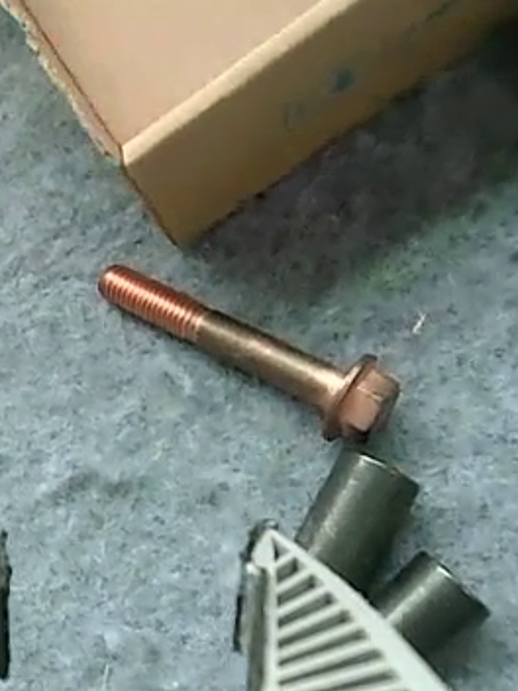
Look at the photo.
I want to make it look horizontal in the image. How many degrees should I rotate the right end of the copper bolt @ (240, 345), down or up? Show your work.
Ends: right (386, 419); left (101, 274)
Result: Turn it 27 deg up.

